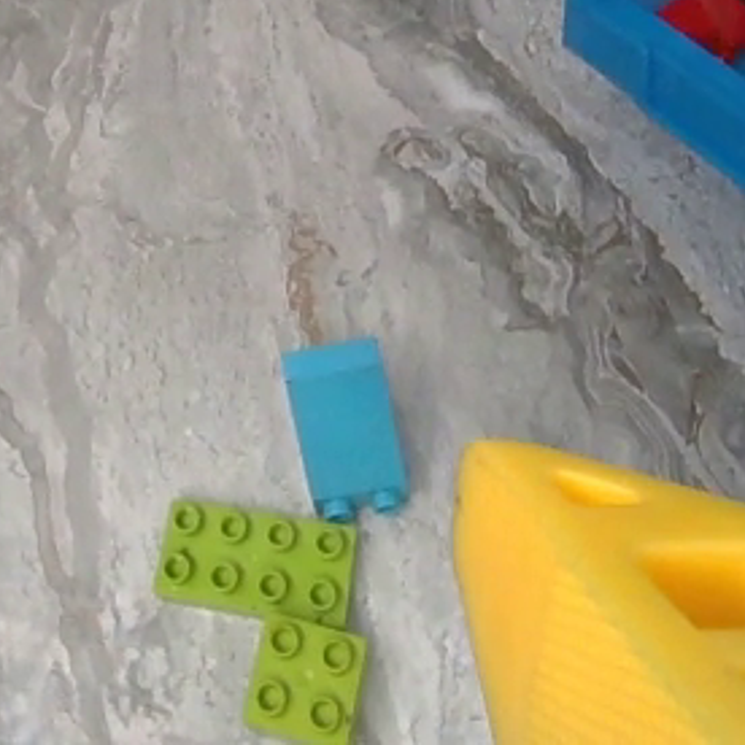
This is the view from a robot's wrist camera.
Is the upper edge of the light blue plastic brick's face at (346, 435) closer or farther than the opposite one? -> closer
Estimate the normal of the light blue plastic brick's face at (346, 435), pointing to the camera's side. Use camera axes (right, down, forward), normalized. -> [0.05, 0.39, -0.92]
